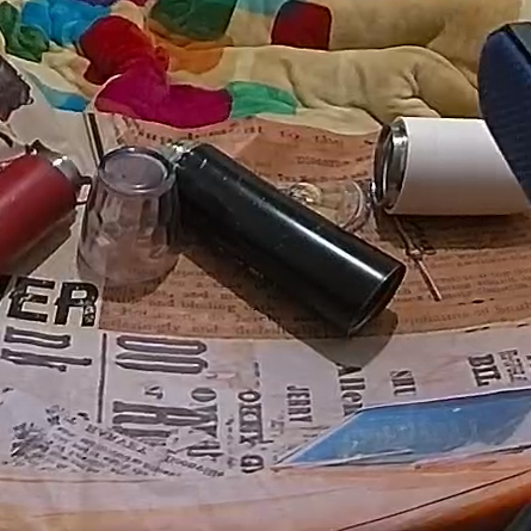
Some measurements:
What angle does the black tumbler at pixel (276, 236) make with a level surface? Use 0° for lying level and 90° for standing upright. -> 2 degrees
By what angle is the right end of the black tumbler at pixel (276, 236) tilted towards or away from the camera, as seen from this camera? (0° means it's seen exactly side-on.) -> 22 degrees towards the camera
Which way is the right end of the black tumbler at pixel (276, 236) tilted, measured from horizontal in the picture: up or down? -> Down
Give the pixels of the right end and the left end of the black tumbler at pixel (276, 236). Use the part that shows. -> (381, 310) and (174, 158)
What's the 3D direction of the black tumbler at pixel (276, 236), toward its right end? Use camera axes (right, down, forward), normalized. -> x=0.72, y=0.60, z=-0.35
